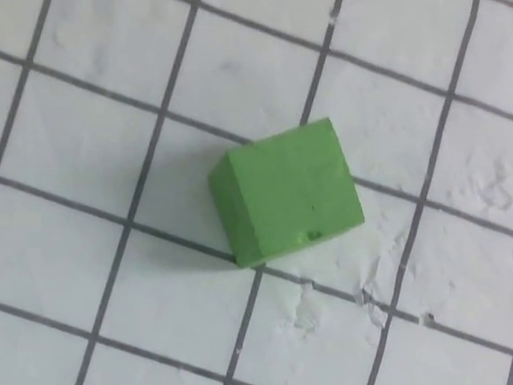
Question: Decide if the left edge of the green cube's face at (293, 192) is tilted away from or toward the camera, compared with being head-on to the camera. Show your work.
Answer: Normal (right, down, forward): [0.23, -0.21, -0.95]
Result: Toward.

